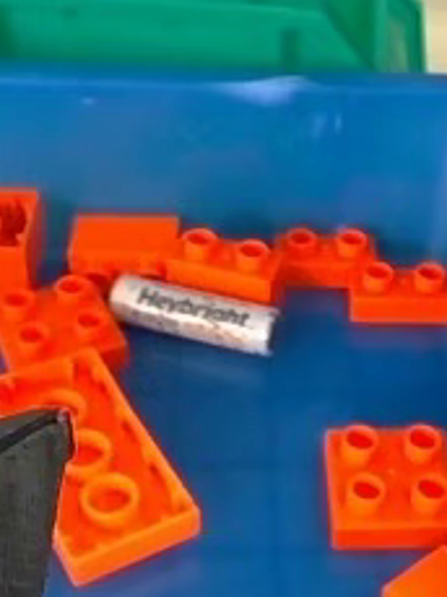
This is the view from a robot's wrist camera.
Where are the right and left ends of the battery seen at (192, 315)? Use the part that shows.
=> (273, 333) and (110, 296)
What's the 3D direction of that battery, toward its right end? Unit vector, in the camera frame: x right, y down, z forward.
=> [0.94, 0.21, -0.27]
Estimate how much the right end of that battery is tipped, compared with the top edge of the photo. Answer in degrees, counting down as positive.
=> 13
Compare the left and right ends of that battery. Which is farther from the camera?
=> Left
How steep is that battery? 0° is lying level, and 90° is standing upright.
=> 1 deg
